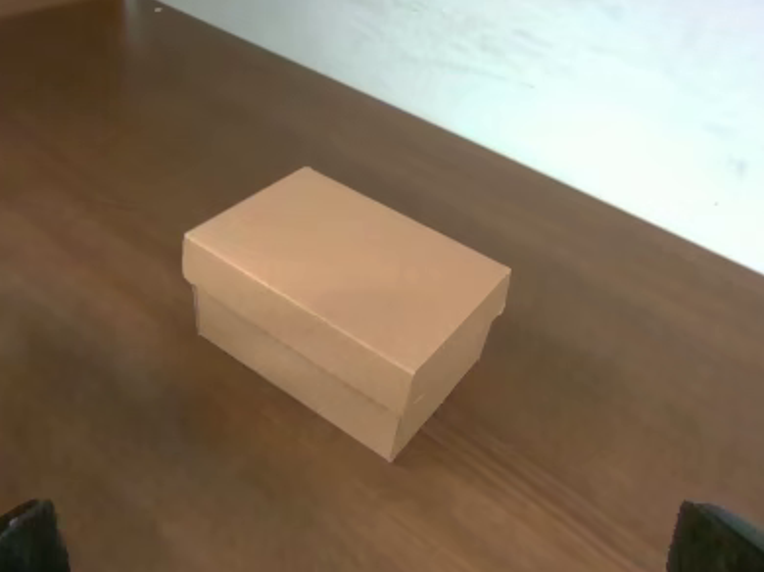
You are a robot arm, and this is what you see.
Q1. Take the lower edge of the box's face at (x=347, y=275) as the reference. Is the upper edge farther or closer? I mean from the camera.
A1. Farther

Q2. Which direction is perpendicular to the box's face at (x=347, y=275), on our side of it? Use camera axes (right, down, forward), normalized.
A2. [0.13, -0.75, -0.65]

